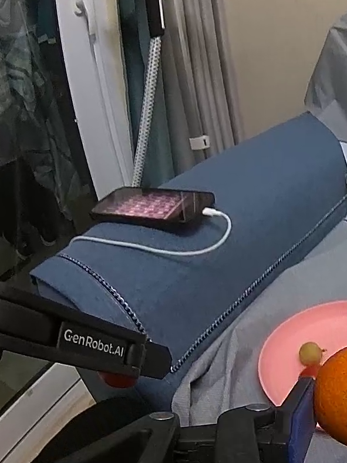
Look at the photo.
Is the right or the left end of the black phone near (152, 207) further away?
Left.

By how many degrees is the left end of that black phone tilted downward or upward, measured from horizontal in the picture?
1 degree up.

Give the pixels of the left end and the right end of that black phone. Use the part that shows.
(90, 207) and (214, 208)

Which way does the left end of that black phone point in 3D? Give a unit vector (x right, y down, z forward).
[-0.89, -0.05, 0.45]

